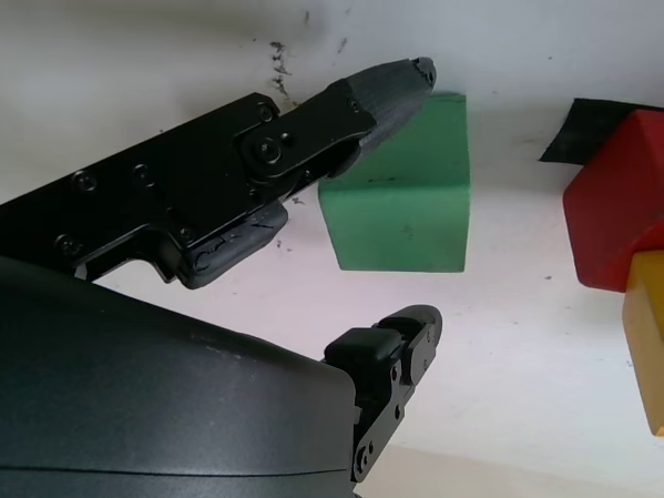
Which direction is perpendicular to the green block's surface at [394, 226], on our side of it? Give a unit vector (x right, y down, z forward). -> x=-0.09, y=0.79, z=-0.61
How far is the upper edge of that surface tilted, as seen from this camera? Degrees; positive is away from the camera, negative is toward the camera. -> -49
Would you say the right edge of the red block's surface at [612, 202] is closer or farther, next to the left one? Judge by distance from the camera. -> closer
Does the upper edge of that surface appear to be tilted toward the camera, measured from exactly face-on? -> no
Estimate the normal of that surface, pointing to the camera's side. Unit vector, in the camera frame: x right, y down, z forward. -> x=-0.99, y=-0.17, z=0.01
